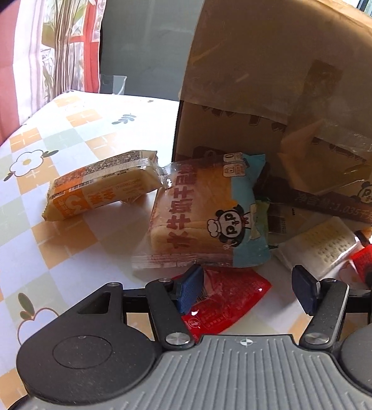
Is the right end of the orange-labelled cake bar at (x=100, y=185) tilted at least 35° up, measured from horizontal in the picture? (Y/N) N
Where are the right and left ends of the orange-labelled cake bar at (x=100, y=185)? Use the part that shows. (x=163, y=166) and (x=39, y=208)
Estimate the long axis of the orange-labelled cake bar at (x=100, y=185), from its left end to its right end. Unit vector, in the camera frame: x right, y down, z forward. (0.96, -0.27, 0.06)
